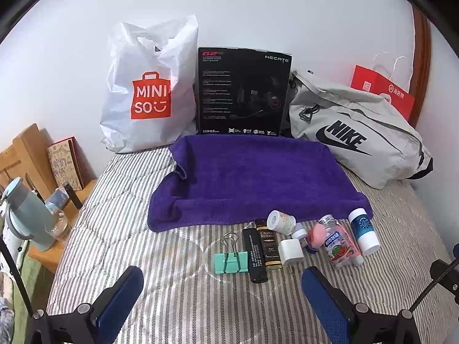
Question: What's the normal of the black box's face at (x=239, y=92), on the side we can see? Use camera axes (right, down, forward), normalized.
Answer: (0.05, 0.60, -0.80)

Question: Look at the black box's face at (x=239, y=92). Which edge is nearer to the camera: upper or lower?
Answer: upper

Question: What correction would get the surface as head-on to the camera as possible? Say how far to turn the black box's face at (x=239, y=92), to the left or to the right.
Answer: turn it left by 6 deg

